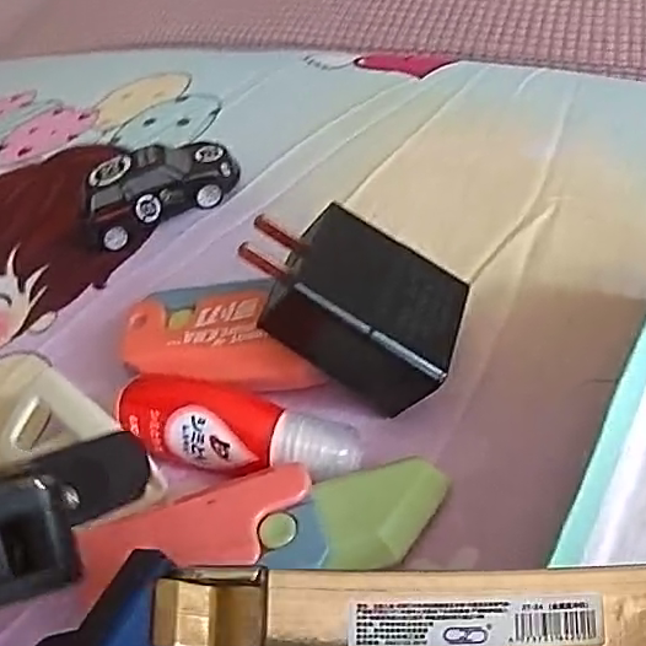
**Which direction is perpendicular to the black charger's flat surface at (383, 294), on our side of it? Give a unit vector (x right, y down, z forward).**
(0.40, -0.46, -0.79)

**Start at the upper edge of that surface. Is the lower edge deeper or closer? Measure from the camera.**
Closer.

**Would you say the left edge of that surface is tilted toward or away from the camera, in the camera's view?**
Toward.

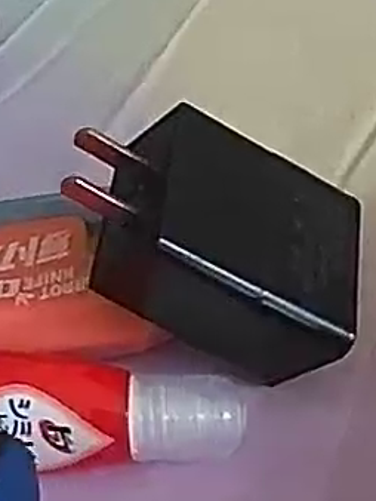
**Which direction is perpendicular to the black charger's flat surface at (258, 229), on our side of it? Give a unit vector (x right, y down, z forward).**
(0.53, -0.39, -0.76)

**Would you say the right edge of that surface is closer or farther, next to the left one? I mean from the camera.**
Farther.

